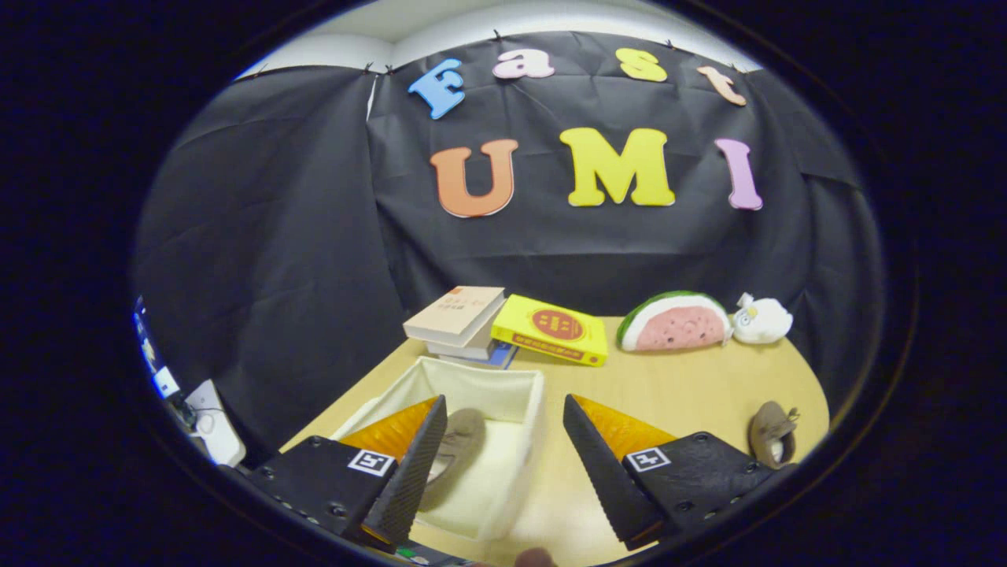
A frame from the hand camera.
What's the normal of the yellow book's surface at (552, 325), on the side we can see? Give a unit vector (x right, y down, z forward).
(0.14, -0.86, -0.50)

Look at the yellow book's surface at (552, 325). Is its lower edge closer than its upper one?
yep

